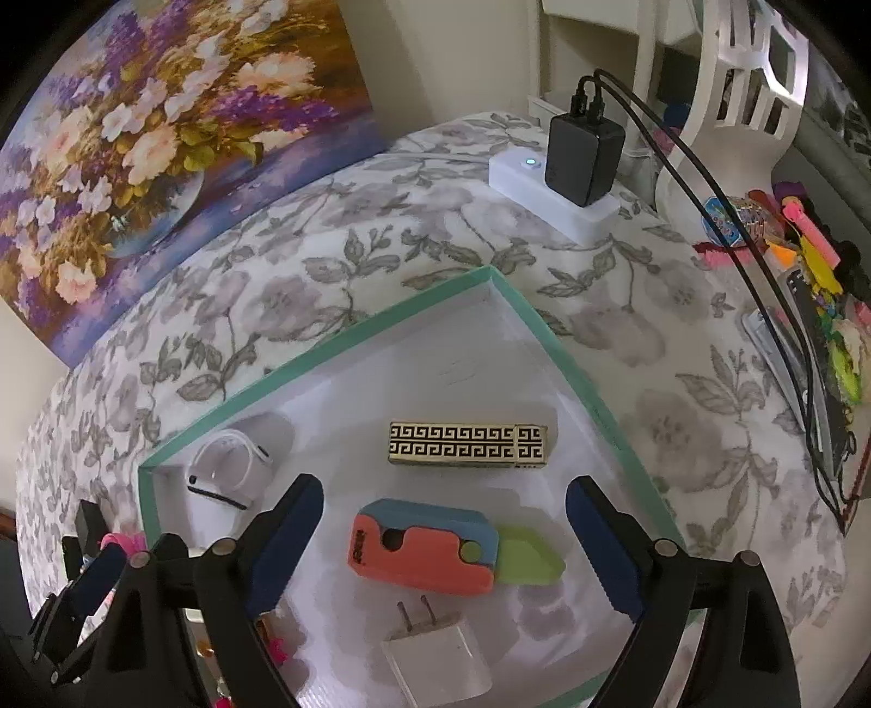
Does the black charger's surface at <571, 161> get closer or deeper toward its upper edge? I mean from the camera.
closer
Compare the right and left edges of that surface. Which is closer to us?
the right edge
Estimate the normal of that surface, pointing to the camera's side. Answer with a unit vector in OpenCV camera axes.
[-0.73, 0.66, -0.19]
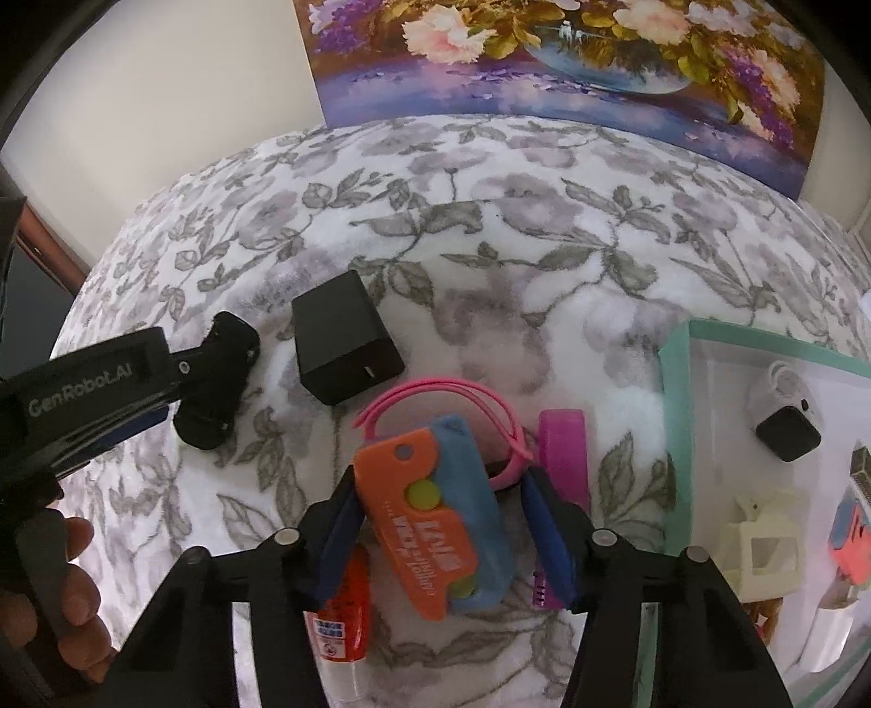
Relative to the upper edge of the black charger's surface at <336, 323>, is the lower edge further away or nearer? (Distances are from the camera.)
nearer
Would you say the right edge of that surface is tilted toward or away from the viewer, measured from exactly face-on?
toward the viewer
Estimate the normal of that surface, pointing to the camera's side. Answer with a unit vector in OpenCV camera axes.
[-0.19, -0.53, -0.82]
